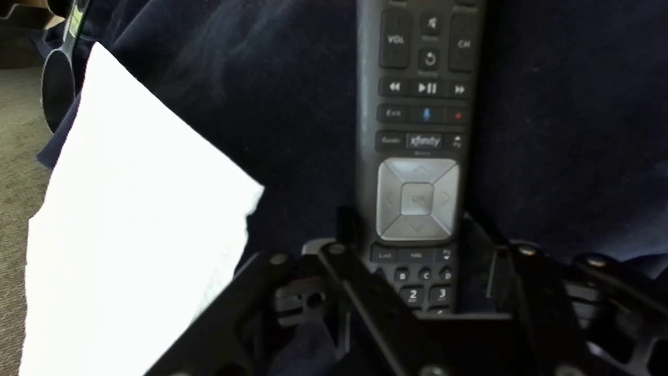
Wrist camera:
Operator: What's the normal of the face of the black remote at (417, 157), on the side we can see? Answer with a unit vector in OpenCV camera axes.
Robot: x=0.10, y=0.20, z=-0.97
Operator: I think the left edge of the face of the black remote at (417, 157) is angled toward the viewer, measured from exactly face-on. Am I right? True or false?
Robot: true
